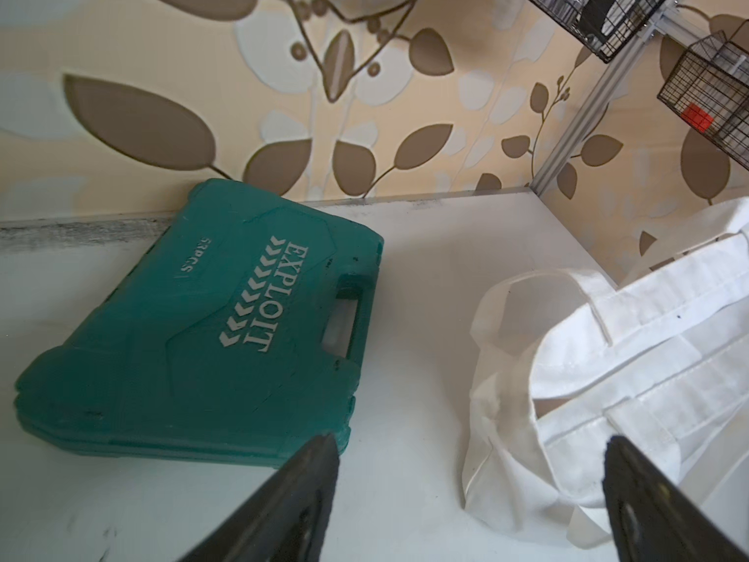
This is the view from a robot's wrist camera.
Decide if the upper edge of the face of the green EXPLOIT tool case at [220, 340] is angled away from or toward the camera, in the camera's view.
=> away from the camera
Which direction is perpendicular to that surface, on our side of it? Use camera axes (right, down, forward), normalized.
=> x=0.26, y=-0.62, z=-0.74
